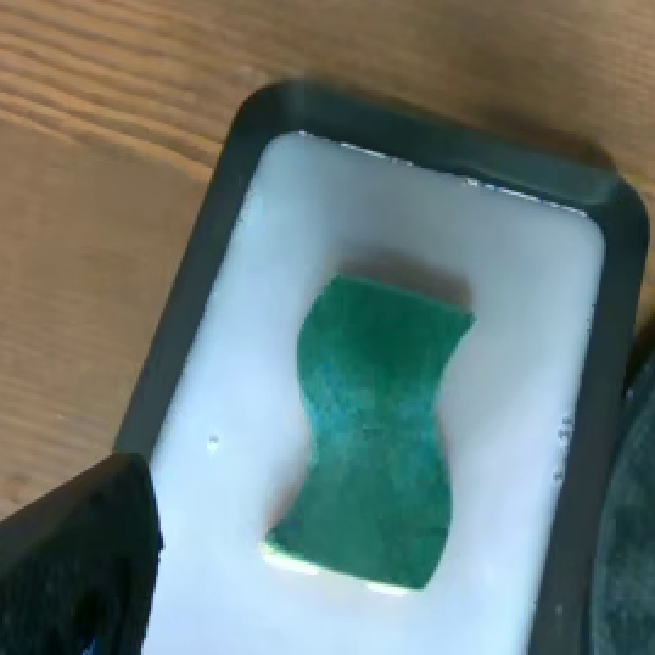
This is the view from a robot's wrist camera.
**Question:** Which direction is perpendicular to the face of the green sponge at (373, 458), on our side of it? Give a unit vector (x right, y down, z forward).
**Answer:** [-0.03, -0.20, -0.98]

